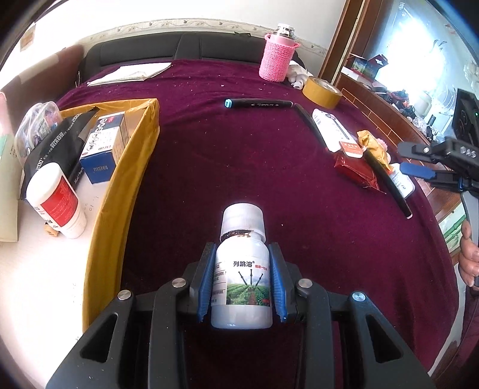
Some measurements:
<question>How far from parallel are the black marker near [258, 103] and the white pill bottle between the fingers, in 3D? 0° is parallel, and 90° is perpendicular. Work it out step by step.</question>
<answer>Ends: left [224, 103]; right [292, 104]
Axis, right to left (right, down, forward): (-0.85, 0.27, -0.45)
Other ends: upper [243, 203]; lower [241, 329]
Other axis, lower to upper: (0.02, -0.66, 0.75)
Result: 58°.</answer>
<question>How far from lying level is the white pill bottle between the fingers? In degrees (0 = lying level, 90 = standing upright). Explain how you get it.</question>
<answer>Ends: upper [243, 203]; lower [241, 329]
Axis, lower to upper (right, down, forward): (0.02, -0.66, 0.75)
Up: (0.19, -0.61, -0.77)
Result: 9°.</answer>
